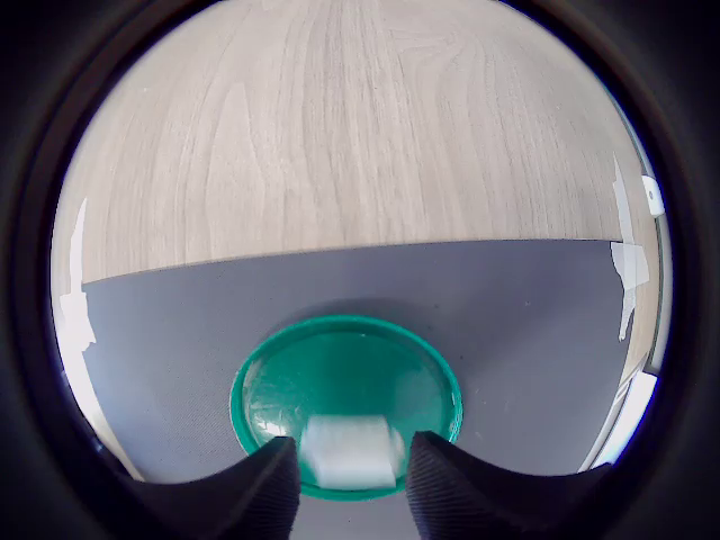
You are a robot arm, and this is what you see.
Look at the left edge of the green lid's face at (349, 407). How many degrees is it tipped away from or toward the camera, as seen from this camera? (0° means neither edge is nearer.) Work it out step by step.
Normal (right, down, forward): [0.04, 0.04, -1.00]
Result: 1 deg toward
